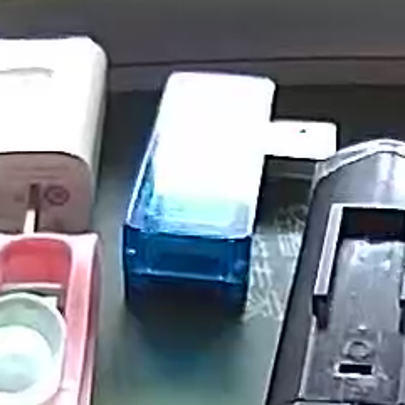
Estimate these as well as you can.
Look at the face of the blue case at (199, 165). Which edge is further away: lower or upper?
The upper edge

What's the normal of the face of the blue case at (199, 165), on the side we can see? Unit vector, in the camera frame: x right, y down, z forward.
x=0.03, y=-0.77, z=-0.63

